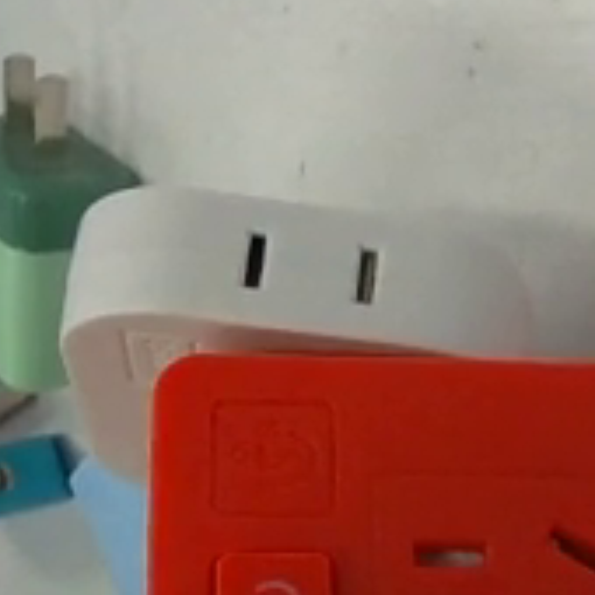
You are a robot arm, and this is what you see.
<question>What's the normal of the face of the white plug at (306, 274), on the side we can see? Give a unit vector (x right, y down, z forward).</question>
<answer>(-0.01, -0.43, -0.90)</answer>
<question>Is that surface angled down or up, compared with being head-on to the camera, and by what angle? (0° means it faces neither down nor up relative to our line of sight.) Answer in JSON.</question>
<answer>{"direction": "up", "degrees": 27}</answer>
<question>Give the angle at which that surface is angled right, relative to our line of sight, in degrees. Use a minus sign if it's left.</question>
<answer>0</answer>
